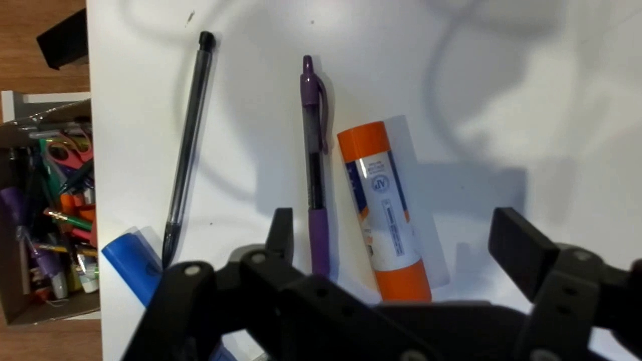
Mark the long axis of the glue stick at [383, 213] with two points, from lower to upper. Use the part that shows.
[406, 306] and [361, 125]
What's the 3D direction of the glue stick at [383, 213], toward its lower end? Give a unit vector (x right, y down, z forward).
(0.25, 0.97, 0.04)
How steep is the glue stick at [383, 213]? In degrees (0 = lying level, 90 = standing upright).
2 degrees.
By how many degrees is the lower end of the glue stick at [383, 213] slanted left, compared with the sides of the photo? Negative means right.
-14
